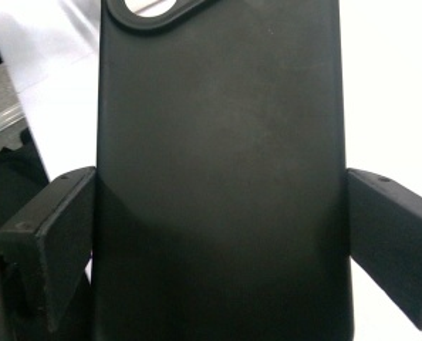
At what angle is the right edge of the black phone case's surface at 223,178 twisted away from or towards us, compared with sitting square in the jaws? 3 degrees towards us.
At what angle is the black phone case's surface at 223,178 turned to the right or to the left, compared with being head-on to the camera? 3 degrees to the right.
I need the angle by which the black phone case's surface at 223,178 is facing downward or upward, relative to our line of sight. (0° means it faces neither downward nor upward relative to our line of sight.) 1 degree upward.
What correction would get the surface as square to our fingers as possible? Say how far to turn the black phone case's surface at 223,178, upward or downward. Turn it 21 degrees downward.
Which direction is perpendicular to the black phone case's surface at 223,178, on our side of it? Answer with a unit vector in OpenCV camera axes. [0.02, -0.05, -1.00]
